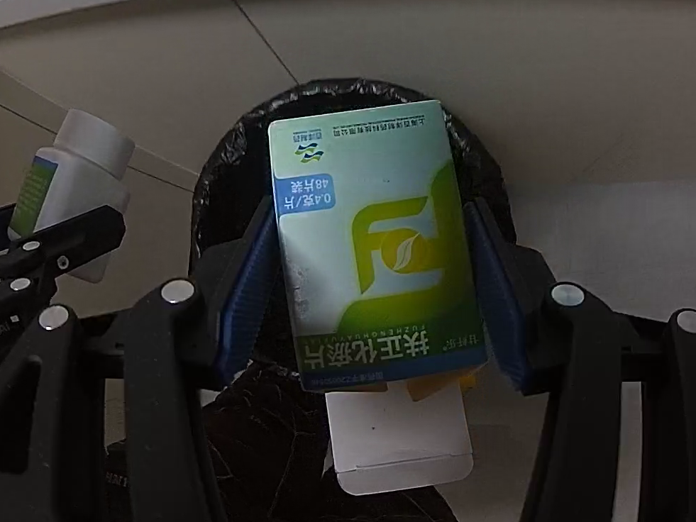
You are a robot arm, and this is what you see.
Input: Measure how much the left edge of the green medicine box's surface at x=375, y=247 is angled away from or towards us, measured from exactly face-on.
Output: 0 degrees
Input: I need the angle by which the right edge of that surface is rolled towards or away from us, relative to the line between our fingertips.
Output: 0 degrees
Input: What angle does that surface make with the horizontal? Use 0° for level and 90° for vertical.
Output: 10 degrees
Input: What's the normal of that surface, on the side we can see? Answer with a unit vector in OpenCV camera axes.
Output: (-0.06, 0.02, -1.00)
